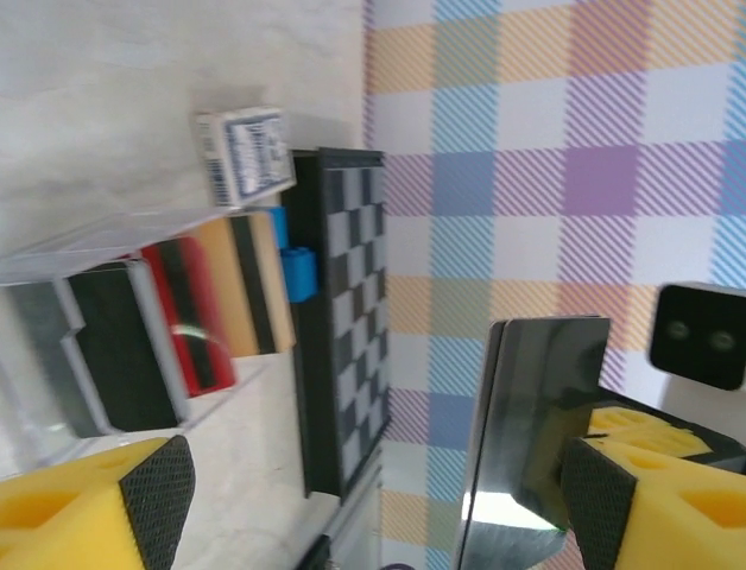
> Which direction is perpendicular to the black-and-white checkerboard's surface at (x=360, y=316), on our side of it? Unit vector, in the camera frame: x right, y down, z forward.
[0.95, 0.04, -0.32]
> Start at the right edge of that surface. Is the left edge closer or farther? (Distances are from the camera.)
Closer
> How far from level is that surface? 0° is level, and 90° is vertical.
0°
